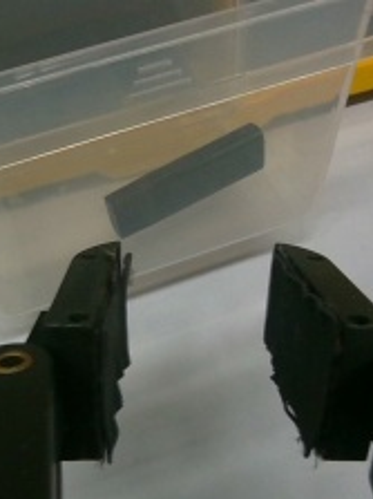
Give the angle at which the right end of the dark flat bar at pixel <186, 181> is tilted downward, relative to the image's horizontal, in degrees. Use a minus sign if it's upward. -27
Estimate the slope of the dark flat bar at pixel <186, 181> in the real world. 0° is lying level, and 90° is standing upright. 18°
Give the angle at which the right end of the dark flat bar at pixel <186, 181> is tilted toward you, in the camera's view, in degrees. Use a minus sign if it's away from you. 1
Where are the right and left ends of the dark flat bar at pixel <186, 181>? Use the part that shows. <266, 141> and <110, 220>
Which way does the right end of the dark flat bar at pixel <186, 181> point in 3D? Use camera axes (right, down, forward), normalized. (0.90, -0.43, -0.08)
